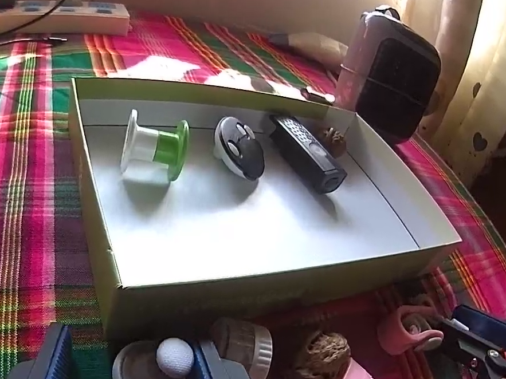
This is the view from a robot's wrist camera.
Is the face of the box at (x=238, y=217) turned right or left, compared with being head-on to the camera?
right
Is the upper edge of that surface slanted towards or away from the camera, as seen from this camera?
away from the camera
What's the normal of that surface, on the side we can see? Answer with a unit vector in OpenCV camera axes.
(0.39, -0.72, -0.57)
